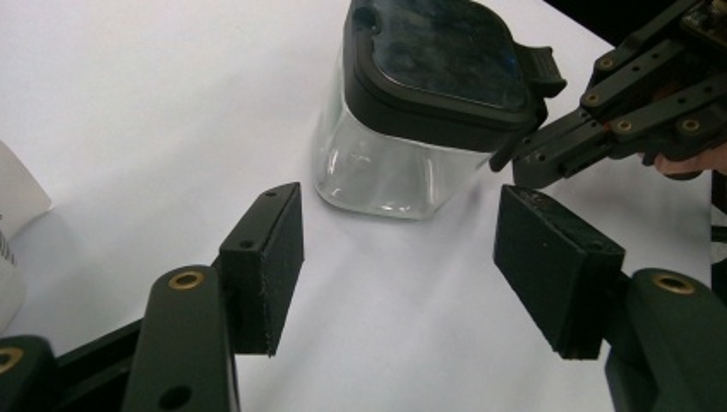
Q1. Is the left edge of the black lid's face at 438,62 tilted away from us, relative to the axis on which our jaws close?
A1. no

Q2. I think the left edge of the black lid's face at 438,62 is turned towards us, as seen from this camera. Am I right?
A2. yes

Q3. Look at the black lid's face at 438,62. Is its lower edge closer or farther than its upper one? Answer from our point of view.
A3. closer

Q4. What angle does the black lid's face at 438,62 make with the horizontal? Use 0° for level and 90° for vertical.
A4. 4 degrees

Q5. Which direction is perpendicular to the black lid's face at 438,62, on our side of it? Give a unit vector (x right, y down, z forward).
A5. x=0.25, y=-0.45, z=-0.86

